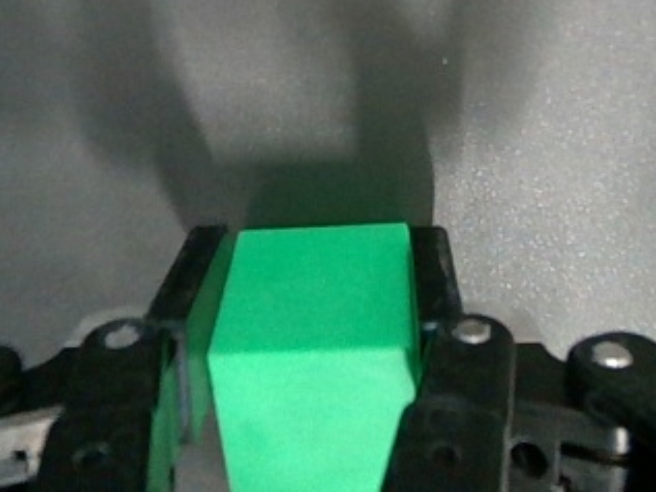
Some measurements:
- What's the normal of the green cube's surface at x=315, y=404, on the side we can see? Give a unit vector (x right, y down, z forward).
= [-0.08, 0.55, -0.83]
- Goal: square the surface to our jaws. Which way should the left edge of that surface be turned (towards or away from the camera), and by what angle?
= turn it towards the camera by 2°
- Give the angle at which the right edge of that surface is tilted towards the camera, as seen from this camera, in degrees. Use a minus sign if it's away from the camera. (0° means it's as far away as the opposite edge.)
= 7
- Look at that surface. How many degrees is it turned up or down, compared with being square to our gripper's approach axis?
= down by 12°
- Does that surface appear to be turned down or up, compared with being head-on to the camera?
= down
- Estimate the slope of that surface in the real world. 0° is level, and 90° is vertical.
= 3°
